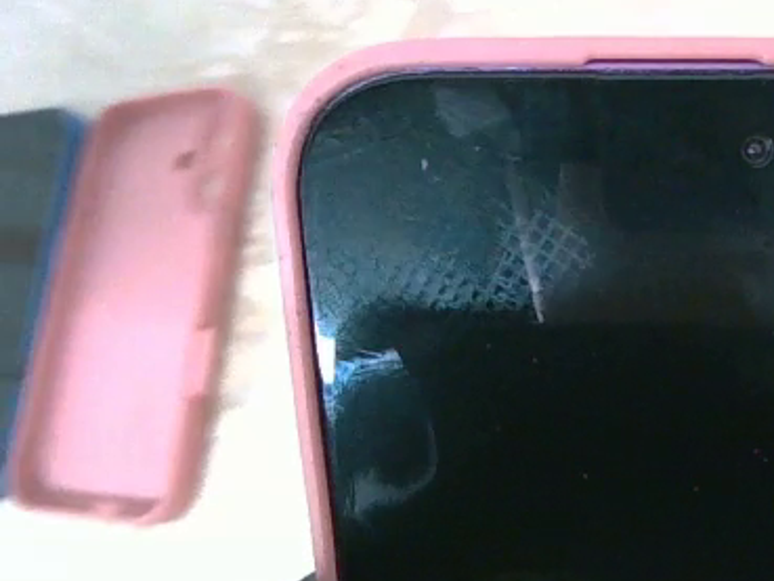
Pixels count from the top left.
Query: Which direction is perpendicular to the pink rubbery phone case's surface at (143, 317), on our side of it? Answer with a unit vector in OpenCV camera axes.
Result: (-0.59, -0.26, -0.76)
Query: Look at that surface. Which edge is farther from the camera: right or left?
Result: The left edge.
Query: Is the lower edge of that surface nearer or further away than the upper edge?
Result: Nearer.
